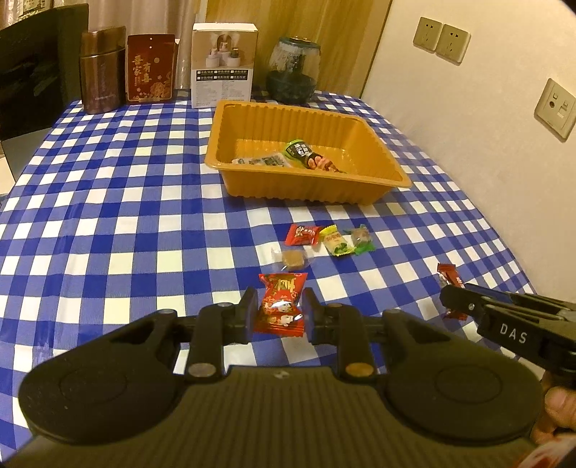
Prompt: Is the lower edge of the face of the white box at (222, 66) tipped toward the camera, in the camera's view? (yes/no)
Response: no

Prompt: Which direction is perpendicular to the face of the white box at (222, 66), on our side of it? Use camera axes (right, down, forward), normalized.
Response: [0.25, 0.76, -0.60]

